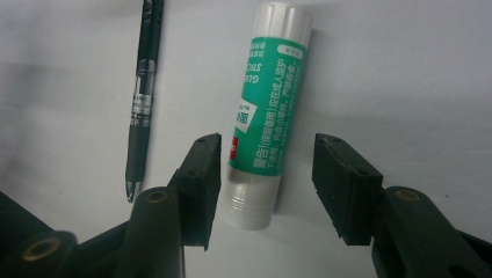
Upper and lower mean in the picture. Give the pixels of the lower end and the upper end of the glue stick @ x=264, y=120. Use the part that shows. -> x=241, y=228 and x=290, y=4
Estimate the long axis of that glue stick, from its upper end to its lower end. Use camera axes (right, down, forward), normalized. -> (-0.21, 0.97, 0.11)
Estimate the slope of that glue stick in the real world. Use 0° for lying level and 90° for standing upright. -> 2°.
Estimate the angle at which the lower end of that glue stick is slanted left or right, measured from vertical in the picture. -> 12° left.
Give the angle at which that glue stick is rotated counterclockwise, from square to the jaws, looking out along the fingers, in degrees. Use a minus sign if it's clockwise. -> -12
